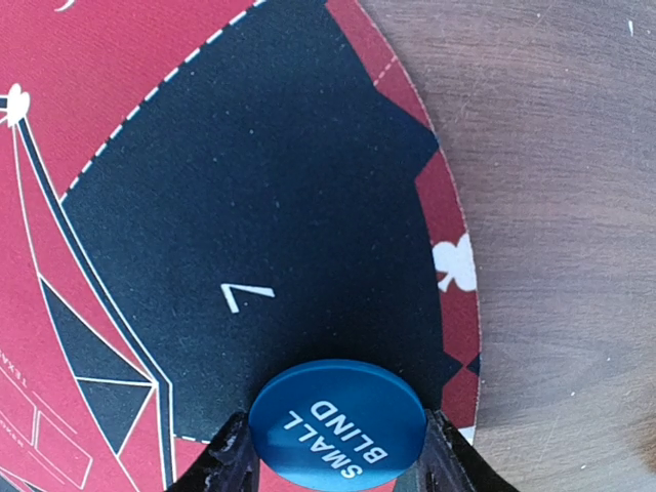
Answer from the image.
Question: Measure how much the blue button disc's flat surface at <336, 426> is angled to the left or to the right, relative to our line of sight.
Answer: 3° left

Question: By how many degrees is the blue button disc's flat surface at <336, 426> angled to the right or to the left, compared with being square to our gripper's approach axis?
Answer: 2° left

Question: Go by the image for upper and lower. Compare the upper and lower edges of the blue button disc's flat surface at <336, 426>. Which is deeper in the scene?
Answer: lower

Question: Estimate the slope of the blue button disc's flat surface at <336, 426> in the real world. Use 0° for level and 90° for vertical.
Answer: 4°

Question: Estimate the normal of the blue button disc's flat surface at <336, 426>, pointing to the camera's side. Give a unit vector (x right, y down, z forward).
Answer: x=-0.06, y=0.15, z=-0.99

